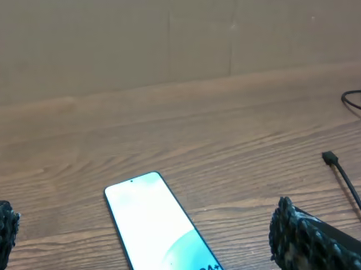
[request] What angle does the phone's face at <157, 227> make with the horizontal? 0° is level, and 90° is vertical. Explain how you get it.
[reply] Normal (right, down, forward): x=-0.02, y=-0.84, z=-0.55
Up: x=-0.01, y=-0.83, z=-0.55
Result: 0°
